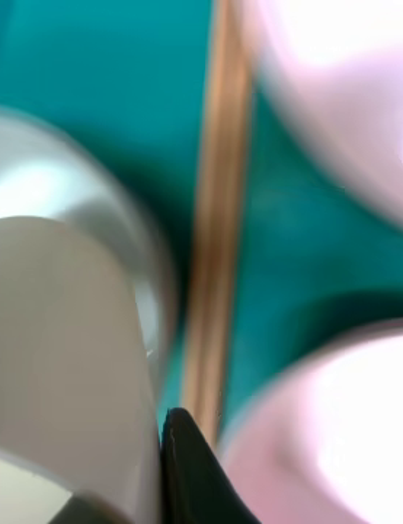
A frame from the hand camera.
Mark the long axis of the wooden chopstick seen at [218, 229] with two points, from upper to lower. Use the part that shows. [238, 0] and [198, 443]
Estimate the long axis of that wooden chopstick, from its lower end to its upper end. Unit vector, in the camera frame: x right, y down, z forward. x=0.08, y=-0.97, z=-0.21
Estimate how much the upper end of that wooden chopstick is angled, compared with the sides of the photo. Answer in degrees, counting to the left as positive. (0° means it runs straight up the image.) -5
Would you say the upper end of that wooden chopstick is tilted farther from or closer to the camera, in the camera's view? closer to the camera
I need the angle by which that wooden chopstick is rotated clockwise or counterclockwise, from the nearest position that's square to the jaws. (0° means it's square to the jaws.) 3 degrees clockwise
